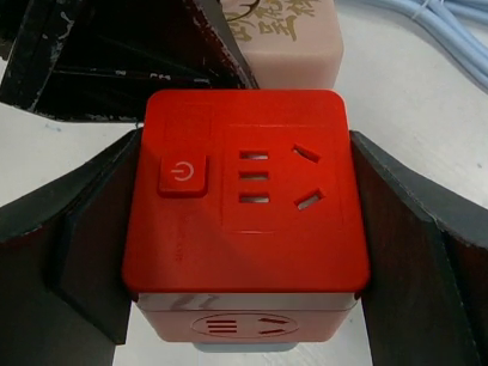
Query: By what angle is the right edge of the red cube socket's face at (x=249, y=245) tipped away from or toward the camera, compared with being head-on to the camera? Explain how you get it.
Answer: Normal (right, down, forward): [0.01, -0.44, -0.90]
Result: 1 deg away.
